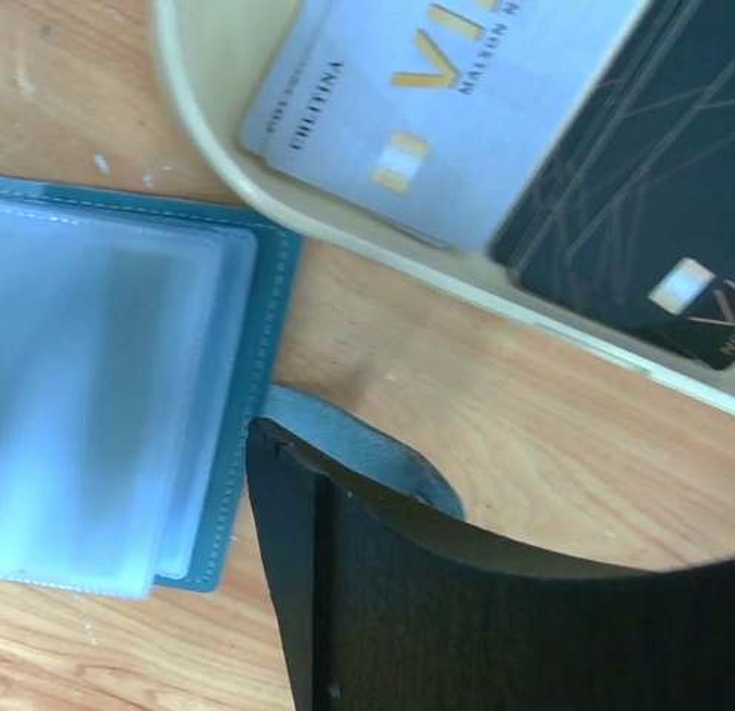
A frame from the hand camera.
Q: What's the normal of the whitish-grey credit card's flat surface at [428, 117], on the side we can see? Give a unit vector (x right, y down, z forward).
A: (0.34, 0.38, -0.86)
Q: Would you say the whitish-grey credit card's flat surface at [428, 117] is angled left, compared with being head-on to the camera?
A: No.
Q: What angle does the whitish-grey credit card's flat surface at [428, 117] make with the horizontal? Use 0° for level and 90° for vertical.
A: 2°.
